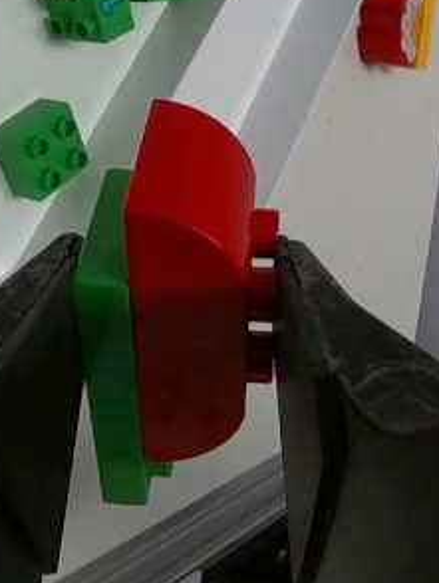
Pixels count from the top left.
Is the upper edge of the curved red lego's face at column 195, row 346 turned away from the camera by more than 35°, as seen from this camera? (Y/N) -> N
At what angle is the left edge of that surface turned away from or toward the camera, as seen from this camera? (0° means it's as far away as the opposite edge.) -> 4° away from the camera.
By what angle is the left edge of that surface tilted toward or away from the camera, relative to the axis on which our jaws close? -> 2° away from the camera.
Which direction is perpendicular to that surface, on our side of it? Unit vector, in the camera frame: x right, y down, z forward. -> [-0.03, 0.71, -0.70]
